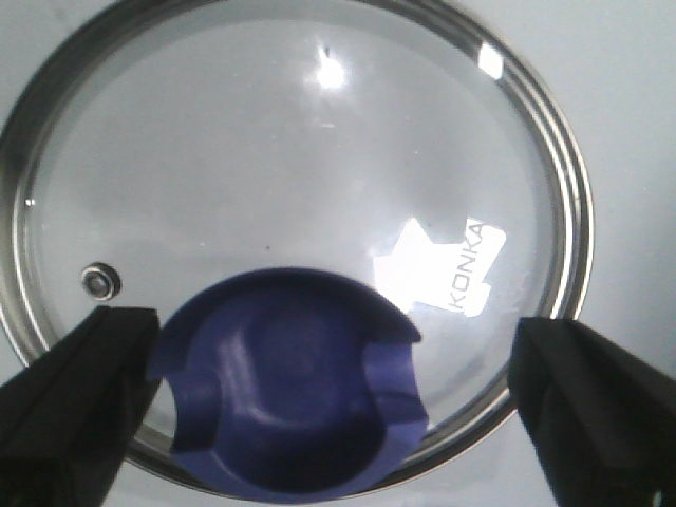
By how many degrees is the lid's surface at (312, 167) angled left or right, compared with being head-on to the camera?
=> Right by 1 degree.
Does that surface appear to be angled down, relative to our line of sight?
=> Yep.
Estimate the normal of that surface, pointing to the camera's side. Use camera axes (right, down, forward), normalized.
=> (0.06, 0.41, -0.91)
